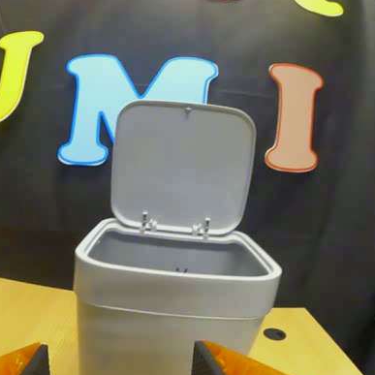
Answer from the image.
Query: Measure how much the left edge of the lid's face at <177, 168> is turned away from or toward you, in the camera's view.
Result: 2° toward
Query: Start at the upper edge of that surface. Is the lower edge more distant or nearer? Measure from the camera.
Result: More distant
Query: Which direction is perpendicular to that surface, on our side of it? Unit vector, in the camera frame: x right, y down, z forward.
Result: x=0.06, y=0.22, z=-0.97
